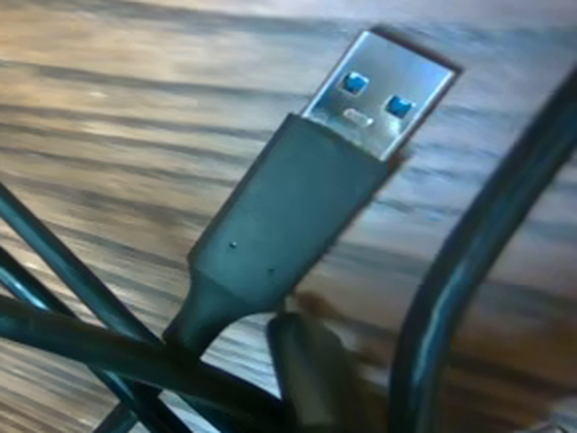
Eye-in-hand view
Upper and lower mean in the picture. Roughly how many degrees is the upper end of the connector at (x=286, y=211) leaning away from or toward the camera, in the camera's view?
Toward the camera by 13 degrees
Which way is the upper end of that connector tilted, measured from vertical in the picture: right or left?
Right
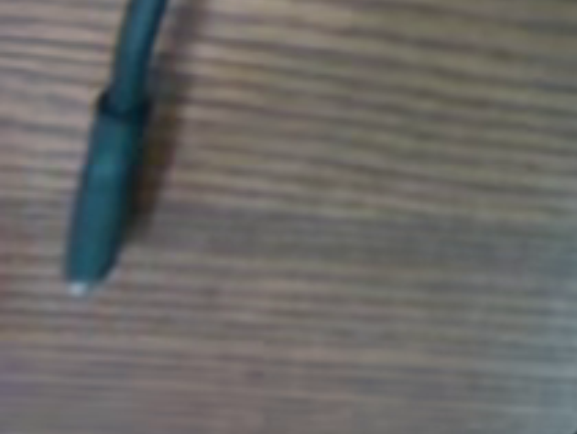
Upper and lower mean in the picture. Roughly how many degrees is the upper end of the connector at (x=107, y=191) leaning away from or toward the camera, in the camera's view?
Toward the camera by 45 degrees
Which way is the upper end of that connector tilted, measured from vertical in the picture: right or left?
Right
